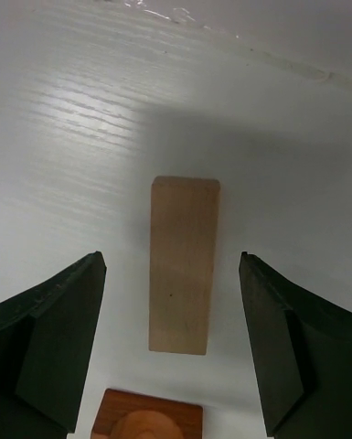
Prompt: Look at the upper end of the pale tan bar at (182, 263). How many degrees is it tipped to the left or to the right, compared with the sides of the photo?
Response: 3 degrees right

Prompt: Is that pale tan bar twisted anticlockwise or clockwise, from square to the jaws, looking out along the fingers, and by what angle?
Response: 4 degrees clockwise

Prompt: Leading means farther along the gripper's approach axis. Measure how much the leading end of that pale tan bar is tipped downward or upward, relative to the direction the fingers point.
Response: 61 degrees up

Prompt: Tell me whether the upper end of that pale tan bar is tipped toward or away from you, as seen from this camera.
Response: Toward

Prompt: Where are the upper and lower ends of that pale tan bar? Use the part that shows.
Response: (186, 177) and (177, 353)

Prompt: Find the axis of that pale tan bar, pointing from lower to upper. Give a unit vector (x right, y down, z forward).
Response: (0.04, -0.93, -0.36)

